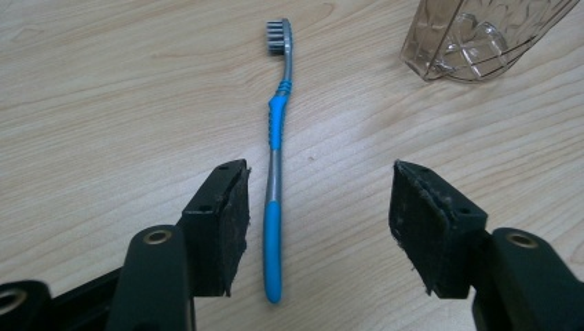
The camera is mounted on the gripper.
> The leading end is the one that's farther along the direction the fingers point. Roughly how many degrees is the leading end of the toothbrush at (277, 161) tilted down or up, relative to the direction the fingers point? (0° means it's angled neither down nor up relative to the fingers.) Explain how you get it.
Ends: upper (288, 20); lower (265, 302)
Axis, lower to upper (right, down, forward): (0.05, -0.91, 0.40)
Fingers: (0.00, -0.30, 0.95)
Result: up by 49°
